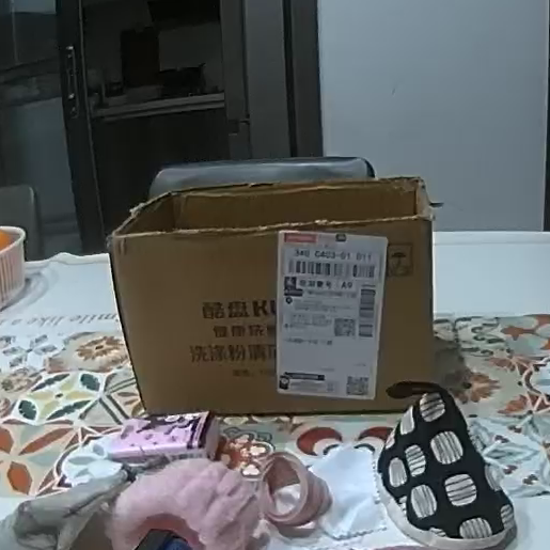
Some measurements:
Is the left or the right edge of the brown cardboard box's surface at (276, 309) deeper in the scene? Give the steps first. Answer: Normal (right, down, forward): [-0.16, 0.35, -0.92]
Result: Left
